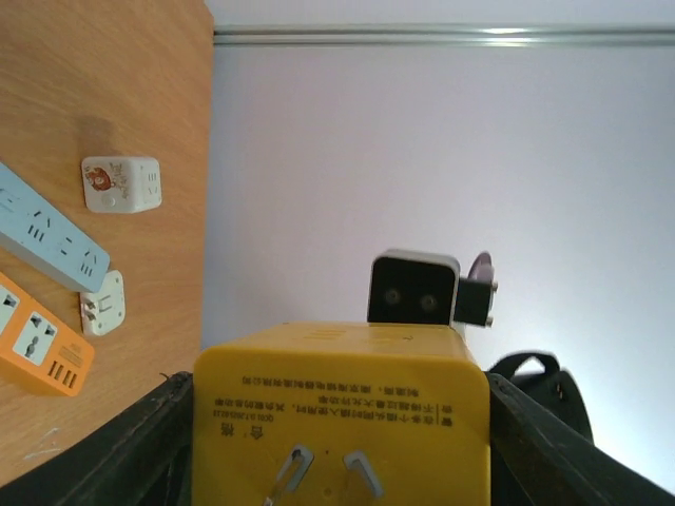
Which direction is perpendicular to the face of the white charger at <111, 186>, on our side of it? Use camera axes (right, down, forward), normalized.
(-0.05, 0.22, -0.97)
